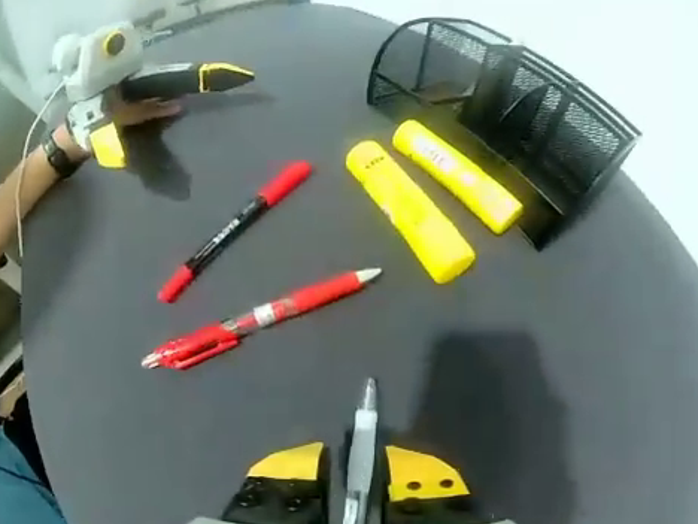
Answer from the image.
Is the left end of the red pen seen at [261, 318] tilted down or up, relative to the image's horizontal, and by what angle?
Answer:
23 degrees down
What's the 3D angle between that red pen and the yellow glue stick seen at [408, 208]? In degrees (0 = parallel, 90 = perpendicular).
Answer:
88 degrees
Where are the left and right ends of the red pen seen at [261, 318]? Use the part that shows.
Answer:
[144, 370] and [380, 268]
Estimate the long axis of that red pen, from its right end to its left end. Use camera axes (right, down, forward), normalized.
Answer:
(-0.90, 0.35, -0.26)
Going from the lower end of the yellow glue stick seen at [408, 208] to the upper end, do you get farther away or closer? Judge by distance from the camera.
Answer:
Farther away
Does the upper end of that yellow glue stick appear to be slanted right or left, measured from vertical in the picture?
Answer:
Left
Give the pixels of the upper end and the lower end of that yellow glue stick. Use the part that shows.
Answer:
[355, 145] and [458, 274]
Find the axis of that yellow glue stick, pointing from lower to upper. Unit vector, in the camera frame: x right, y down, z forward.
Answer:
(-0.47, -0.76, 0.45)
